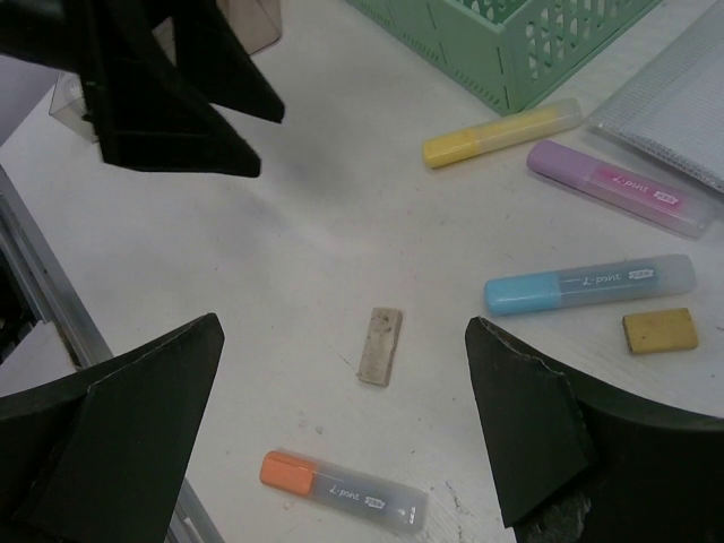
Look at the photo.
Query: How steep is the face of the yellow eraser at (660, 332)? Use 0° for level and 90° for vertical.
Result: 1°
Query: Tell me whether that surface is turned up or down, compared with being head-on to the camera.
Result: Up
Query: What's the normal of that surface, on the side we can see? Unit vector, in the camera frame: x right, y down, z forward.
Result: (-0.42, -0.36, -0.84)
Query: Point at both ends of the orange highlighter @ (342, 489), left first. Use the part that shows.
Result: (262, 463) and (424, 516)
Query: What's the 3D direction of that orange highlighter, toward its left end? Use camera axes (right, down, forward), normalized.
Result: (-0.92, -0.12, 0.37)
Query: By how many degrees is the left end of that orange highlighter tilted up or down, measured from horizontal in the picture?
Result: 18° up
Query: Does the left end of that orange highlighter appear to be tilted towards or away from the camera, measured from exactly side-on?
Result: Away
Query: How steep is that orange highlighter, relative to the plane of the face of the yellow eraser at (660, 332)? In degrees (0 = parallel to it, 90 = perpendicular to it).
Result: 7°
